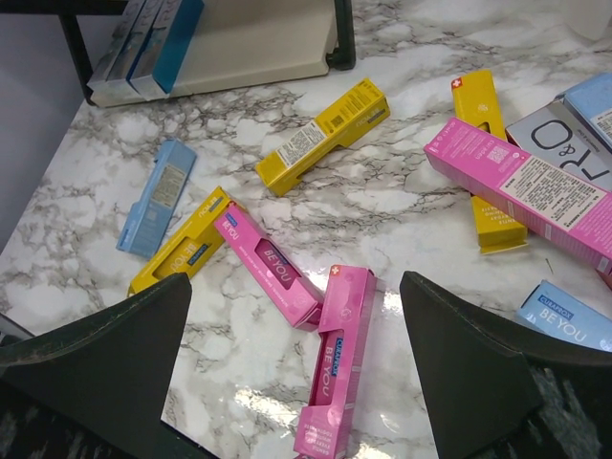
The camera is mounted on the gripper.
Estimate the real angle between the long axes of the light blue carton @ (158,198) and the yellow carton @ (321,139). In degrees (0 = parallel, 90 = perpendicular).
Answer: 41°
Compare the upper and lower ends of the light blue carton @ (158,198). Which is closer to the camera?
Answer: Lower
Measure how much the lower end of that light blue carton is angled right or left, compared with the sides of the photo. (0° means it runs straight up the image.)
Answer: 22° left
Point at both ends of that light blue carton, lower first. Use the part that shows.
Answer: (135,254) and (181,142)
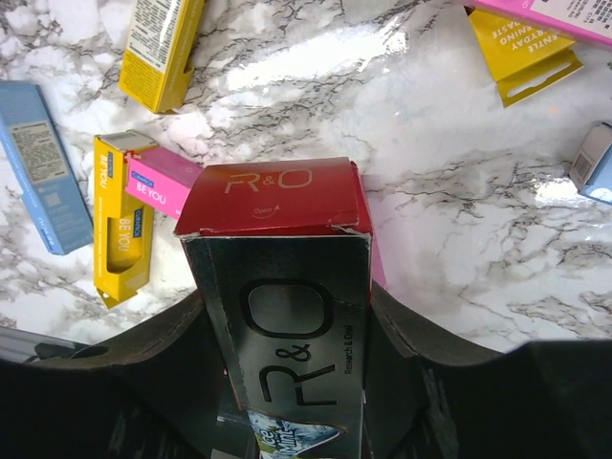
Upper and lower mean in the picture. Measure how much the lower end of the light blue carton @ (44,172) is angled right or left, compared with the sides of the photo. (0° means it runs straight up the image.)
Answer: 21° right
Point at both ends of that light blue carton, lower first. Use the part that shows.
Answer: (73,251) and (9,81)
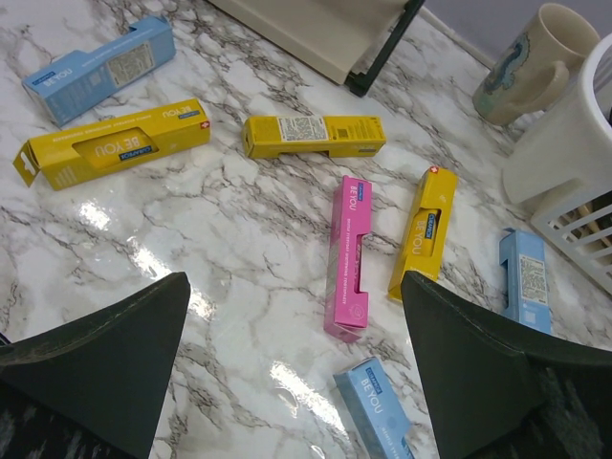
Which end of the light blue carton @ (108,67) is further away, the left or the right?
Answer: Right
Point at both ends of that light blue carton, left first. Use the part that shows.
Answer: (40,106) and (172,32)
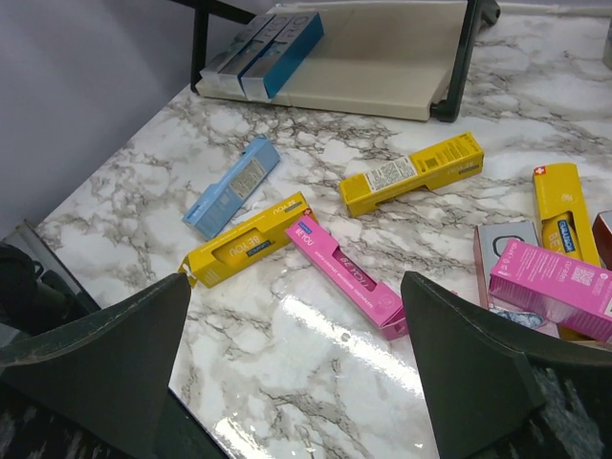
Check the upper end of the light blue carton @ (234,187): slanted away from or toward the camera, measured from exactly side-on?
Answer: Away
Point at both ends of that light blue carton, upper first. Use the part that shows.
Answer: (272,143) and (196,231)
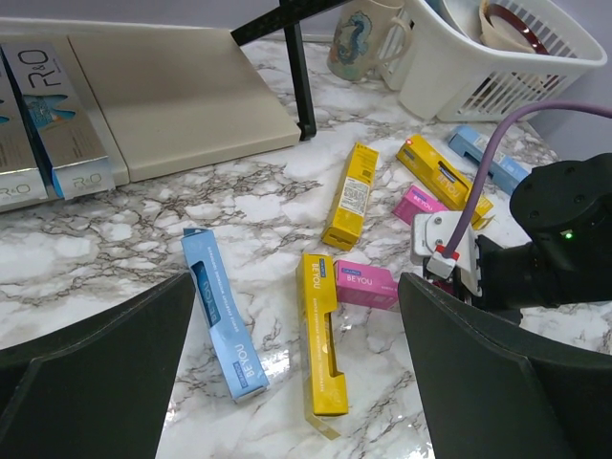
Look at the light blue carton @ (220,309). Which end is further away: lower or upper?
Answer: Upper
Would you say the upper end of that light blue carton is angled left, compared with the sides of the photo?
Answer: Yes
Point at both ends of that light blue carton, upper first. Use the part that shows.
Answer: (193,226) and (250,396)
